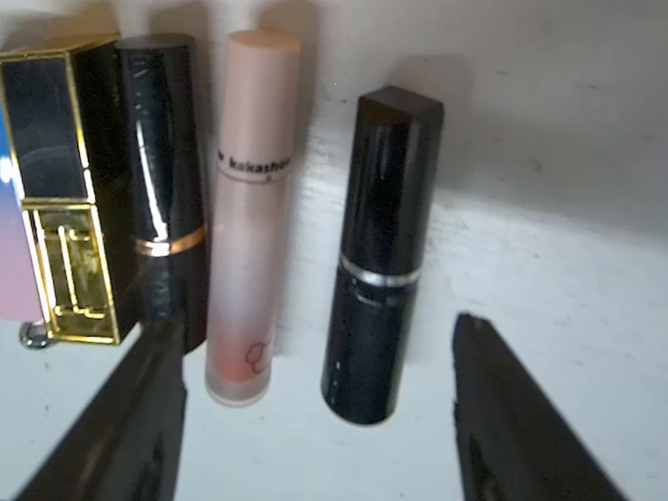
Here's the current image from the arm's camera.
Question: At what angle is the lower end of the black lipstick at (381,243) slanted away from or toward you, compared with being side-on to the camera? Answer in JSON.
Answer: {"direction": "away", "degrees": 35}

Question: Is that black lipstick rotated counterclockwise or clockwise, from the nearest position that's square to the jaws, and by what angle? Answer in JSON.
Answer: {"direction": "CW", "degrees": 5}

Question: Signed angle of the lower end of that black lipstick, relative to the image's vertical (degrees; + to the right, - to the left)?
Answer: -8

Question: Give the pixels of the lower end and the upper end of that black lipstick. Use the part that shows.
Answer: (356,425) and (401,88)

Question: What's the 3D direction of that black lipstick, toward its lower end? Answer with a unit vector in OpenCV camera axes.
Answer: [-0.11, 0.82, 0.56]

